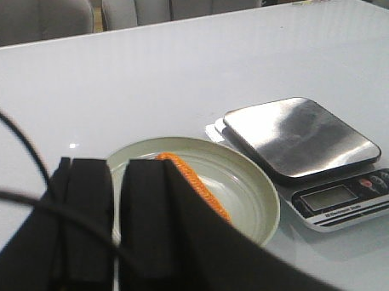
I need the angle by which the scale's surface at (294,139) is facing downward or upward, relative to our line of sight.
56 deg upward
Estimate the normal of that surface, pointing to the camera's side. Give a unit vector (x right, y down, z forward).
(0.06, -0.80, -0.60)
